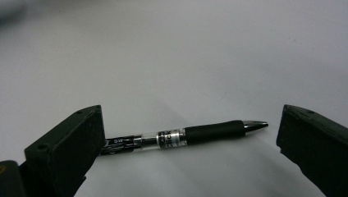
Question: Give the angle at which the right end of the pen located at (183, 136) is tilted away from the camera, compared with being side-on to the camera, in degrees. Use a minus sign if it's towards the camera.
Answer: -5

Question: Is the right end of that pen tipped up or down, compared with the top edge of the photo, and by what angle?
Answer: 9 degrees up

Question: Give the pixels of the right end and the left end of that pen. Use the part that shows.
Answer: (267, 123) and (101, 148)

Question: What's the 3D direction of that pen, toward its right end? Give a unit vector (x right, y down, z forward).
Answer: [0.98, -0.17, -0.08]

